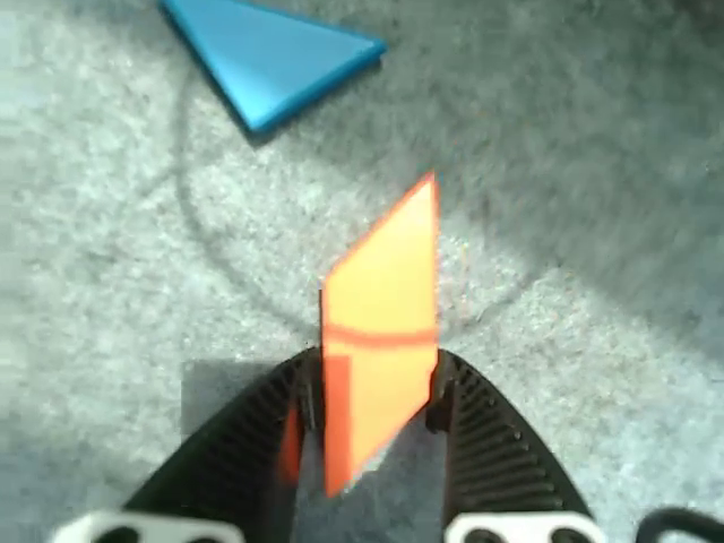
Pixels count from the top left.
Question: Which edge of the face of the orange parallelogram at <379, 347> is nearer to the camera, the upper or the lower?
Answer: upper

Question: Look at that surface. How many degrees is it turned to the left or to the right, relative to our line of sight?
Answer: 3 degrees right

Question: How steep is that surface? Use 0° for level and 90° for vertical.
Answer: 6 degrees

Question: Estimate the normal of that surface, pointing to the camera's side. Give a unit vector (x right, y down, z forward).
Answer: x=0.02, y=0.10, z=-0.99

